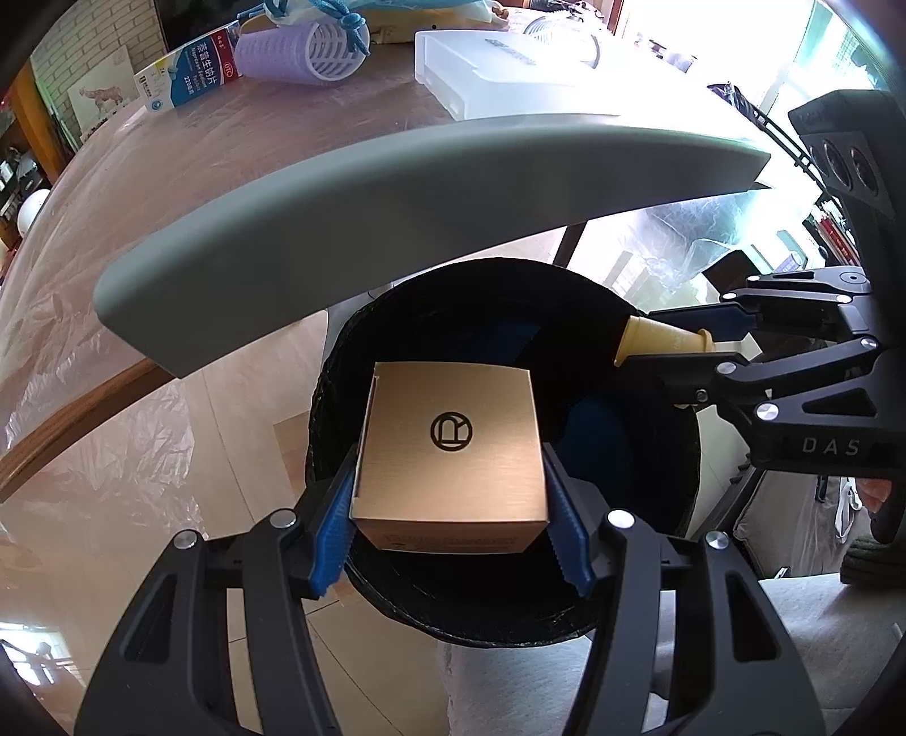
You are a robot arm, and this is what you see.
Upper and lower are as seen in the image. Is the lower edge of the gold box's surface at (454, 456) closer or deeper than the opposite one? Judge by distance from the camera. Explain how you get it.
Normal (right, down, forward): (0.03, -0.64, -0.77)
Result: closer
